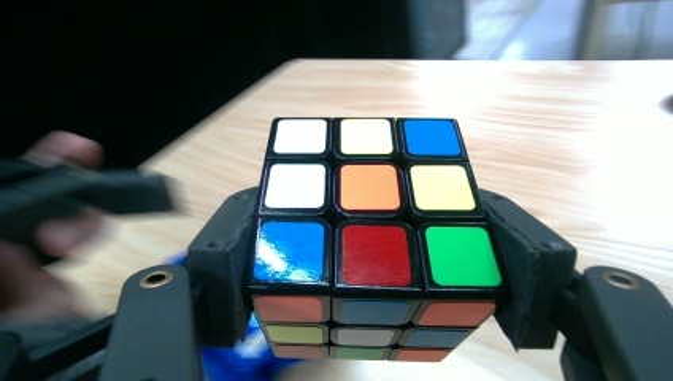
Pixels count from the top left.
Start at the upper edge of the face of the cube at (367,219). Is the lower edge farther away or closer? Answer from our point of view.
Closer.
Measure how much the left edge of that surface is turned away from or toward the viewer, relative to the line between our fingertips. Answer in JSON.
{"direction": "none", "degrees": 0}
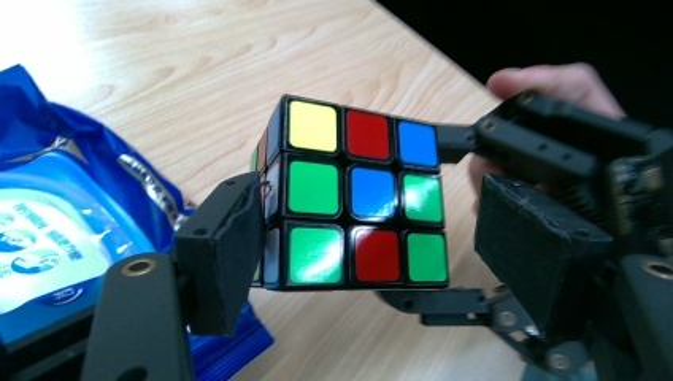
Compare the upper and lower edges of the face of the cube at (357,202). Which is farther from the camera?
Upper.
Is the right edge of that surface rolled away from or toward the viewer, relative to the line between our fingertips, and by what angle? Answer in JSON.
{"direction": "away", "degrees": 18}
